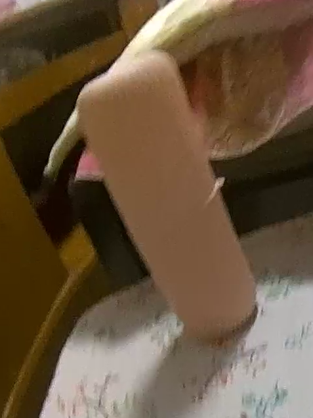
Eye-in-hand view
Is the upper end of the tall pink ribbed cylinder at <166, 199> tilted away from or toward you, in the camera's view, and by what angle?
23° toward me.
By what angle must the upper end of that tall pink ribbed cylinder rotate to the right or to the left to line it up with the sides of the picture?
Turn it 23° to the right.
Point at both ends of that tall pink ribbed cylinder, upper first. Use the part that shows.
<115, 64> and <229, 333>
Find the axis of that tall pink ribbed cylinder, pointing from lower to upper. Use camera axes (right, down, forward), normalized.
(-0.43, -0.83, -0.36)
